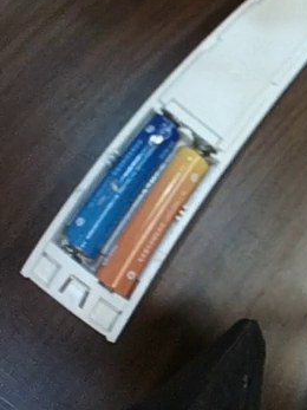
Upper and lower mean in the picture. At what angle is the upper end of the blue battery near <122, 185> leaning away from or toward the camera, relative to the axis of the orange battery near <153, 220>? 4° away from the camera.
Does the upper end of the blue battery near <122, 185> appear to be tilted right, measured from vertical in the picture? Yes.
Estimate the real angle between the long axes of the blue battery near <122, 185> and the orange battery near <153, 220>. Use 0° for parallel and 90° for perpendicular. 4°.
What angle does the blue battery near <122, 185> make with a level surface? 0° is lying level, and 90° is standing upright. 0°.
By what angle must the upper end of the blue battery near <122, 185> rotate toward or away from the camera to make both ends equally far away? Turn it 6° toward the camera.
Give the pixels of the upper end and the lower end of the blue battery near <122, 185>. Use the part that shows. <172, 121> and <76, 253>
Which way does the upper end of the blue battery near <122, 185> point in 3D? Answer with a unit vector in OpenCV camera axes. [0.59, -0.80, 0.12]
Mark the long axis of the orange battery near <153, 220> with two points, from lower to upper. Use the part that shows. <110, 289> and <199, 153>
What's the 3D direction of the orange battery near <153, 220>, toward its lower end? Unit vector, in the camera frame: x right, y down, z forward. [-0.58, 0.81, -0.05]
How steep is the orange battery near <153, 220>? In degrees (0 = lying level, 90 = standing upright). 4°.
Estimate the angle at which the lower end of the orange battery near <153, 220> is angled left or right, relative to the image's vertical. 33° left.
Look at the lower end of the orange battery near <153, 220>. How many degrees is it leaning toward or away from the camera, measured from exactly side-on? 1° toward the camera.
